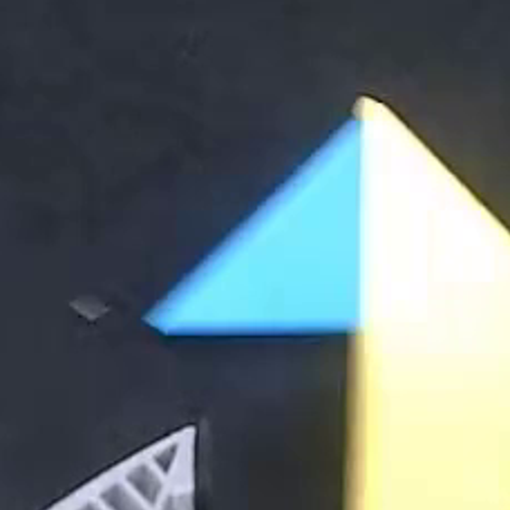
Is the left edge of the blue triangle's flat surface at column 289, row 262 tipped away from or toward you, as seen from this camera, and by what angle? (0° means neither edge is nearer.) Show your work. Normal (right, down, forward): (0.05, -0.10, -0.99)
Result: toward by 5°
